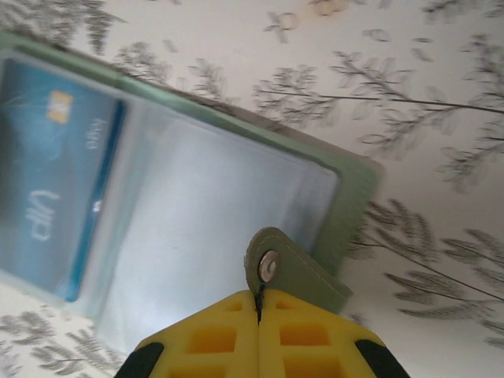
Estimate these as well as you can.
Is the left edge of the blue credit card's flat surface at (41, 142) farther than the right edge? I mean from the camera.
Yes.
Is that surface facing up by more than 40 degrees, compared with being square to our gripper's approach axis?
No.
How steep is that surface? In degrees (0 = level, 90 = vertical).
3 degrees.
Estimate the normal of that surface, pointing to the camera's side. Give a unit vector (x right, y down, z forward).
(-0.18, 0.11, -0.98)
